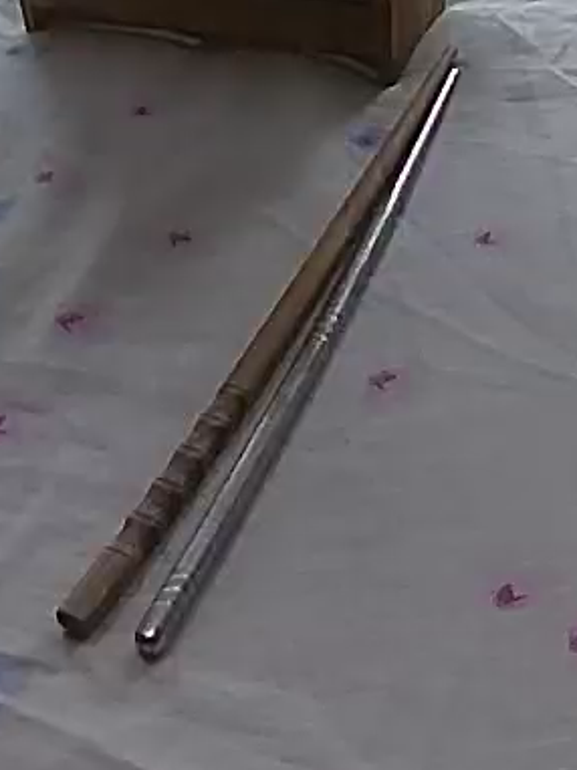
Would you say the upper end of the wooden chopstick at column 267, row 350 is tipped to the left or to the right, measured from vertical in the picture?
right

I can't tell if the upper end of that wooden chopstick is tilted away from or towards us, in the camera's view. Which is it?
away

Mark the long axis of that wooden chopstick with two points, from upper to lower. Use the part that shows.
column 451, row 49 and column 66, row 634

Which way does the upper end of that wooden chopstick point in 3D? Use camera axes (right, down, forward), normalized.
(0.38, -0.66, 0.65)

